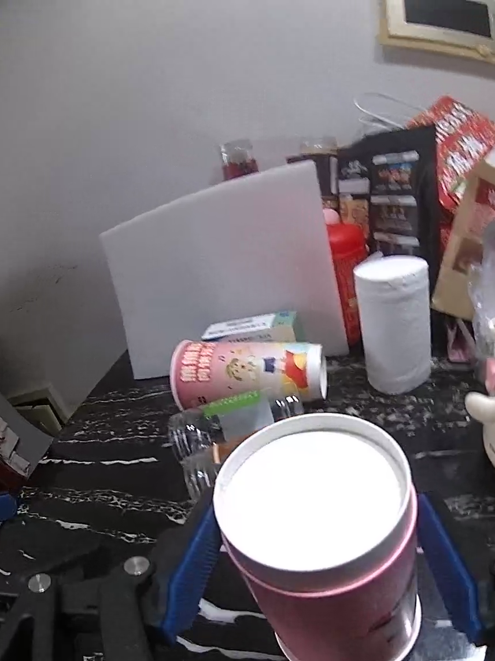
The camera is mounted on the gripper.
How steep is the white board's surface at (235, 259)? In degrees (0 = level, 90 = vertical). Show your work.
Normal (right, down, forward): x=-0.38, y=0.39, z=-0.84
Up: x=-0.28, y=-0.88, z=-0.39
Result: 85°
